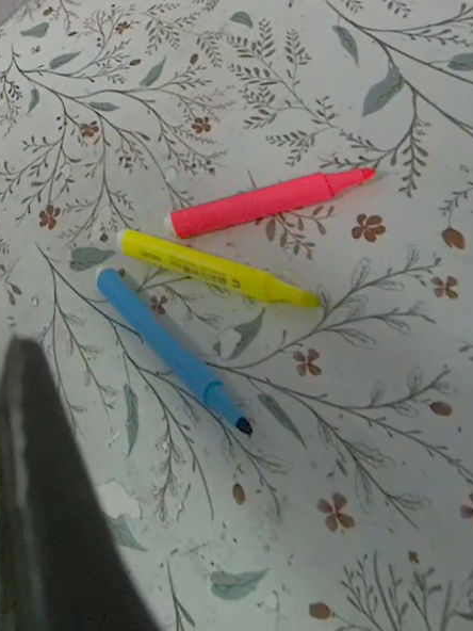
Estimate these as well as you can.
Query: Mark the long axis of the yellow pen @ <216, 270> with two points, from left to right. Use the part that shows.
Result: <121, 239> and <321, 305>
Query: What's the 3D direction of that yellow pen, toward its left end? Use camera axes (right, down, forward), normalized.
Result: (-0.89, -0.24, 0.39)
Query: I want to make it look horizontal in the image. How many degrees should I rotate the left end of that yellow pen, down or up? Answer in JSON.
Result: {"turn": "down", "degrees": 18}
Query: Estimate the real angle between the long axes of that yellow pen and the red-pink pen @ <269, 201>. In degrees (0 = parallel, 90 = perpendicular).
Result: 32°
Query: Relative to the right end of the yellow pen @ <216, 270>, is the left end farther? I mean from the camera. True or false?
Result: True
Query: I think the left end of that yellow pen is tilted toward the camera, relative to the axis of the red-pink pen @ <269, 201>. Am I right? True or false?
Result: False
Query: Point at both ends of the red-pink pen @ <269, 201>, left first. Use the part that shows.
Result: <171, 227> and <375, 172>
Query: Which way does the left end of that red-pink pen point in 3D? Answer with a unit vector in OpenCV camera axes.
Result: (-0.95, 0.25, 0.17)
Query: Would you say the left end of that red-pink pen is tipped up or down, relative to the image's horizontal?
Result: Down
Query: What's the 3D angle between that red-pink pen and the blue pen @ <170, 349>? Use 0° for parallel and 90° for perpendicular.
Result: 54°
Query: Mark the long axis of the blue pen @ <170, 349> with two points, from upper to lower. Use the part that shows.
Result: <99, 273> and <250, 434>
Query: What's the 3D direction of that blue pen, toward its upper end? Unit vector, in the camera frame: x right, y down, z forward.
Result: (-0.67, -0.54, 0.51)
